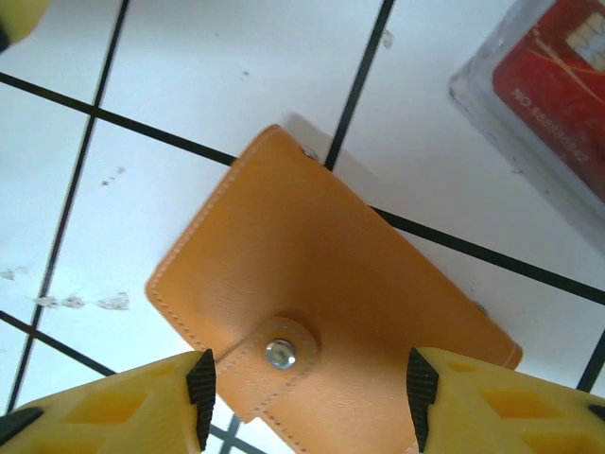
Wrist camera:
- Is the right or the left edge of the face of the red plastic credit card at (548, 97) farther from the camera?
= Left
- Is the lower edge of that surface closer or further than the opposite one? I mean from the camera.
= Further
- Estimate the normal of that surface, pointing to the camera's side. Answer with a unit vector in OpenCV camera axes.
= x=-0.77, y=0.61, z=-0.20
